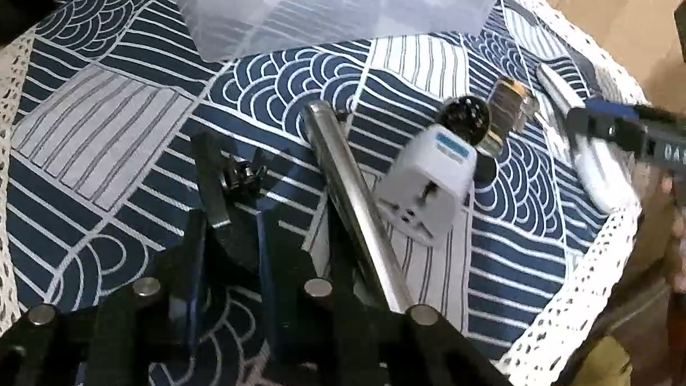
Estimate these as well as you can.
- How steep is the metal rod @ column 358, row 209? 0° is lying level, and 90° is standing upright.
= 1°
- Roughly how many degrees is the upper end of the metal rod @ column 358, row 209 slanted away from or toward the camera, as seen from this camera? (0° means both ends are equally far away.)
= 24° away
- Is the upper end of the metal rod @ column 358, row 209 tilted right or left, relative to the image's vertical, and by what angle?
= 22° left
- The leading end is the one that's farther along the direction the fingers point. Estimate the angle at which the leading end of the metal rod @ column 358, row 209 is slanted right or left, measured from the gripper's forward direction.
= 13° left
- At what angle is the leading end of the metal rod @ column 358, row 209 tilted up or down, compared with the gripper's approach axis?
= 34° up
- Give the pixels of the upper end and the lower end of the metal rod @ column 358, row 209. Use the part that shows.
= column 311, row 104 and column 398, row 315
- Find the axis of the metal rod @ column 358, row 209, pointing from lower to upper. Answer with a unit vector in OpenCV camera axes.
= x=-0.36, y=-0.84, z=0.42
